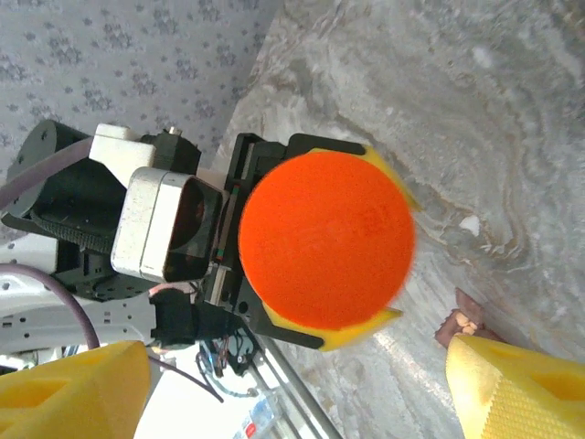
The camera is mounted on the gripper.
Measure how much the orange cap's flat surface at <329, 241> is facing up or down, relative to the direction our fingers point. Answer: Up by 29°.
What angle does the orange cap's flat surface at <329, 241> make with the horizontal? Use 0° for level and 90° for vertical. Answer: 35°.
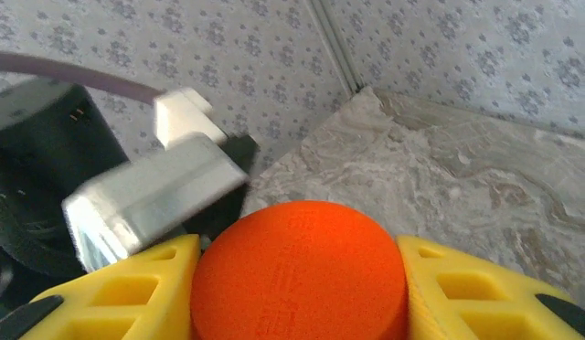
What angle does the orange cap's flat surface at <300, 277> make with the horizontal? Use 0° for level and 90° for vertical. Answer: 21°.
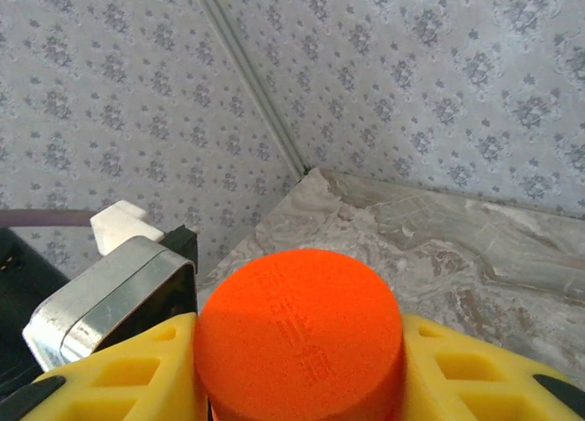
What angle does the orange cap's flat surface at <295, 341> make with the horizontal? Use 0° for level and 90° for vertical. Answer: 21°.
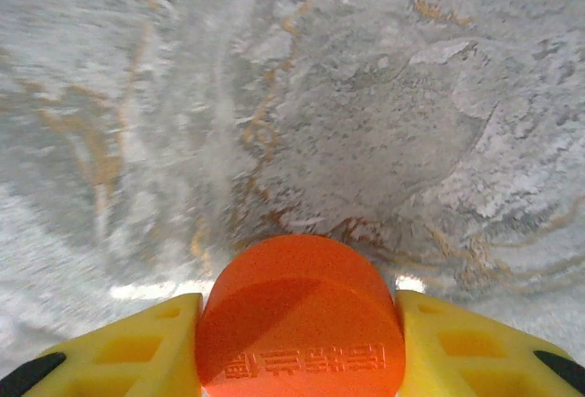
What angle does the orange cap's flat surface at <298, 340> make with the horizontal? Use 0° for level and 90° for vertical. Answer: 3°.
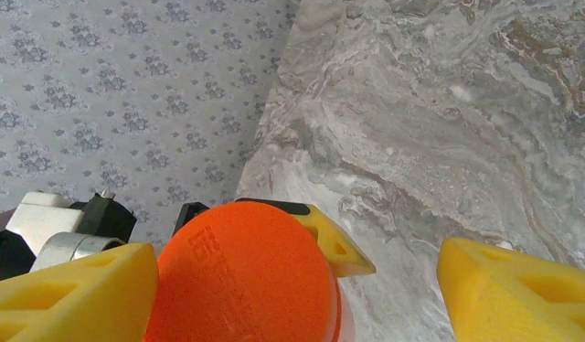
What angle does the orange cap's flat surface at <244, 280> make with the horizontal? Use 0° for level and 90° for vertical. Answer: 42°.
